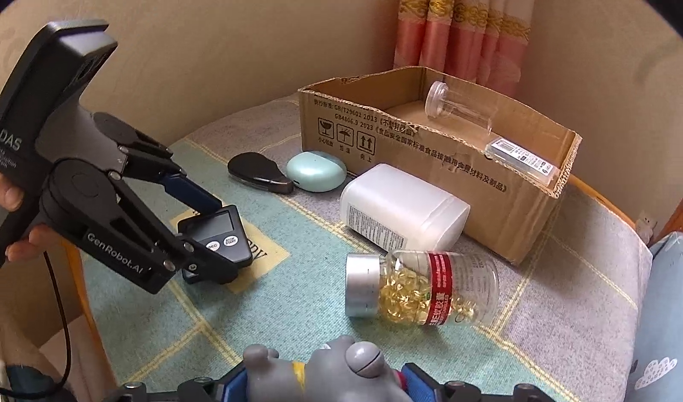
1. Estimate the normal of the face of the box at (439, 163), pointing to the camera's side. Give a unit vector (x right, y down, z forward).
x=-0.66, y=0.43, z=-0.62
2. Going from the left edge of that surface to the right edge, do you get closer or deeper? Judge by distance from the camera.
Closer.
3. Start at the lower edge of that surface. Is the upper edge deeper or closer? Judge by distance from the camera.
Closer.
